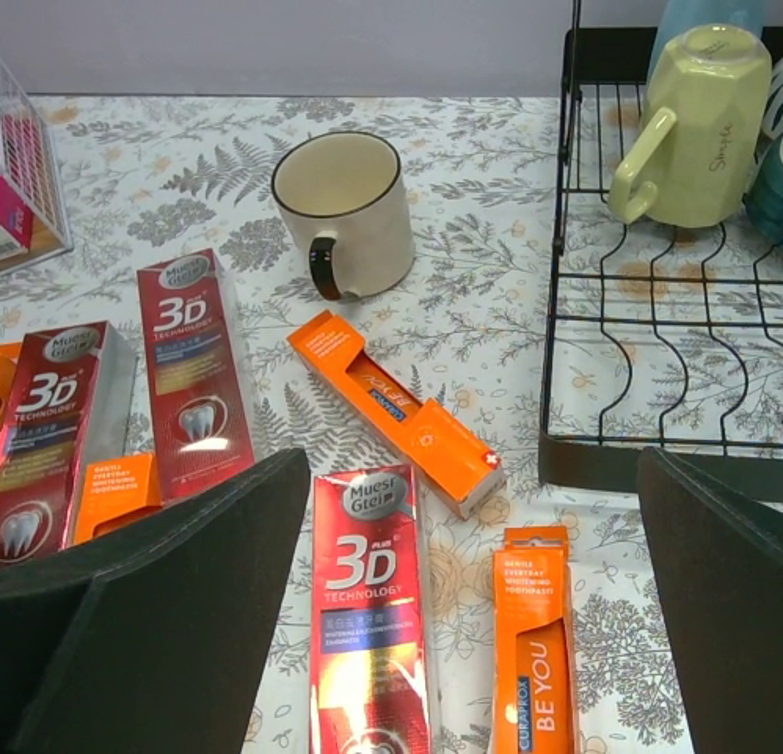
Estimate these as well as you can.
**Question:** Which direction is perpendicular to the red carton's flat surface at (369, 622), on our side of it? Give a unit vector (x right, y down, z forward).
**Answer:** (-0.16, -0.58, -0.80)

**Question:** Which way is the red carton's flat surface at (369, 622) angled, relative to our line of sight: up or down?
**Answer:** Up

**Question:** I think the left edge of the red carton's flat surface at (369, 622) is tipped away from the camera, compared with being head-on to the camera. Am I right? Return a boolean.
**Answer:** True

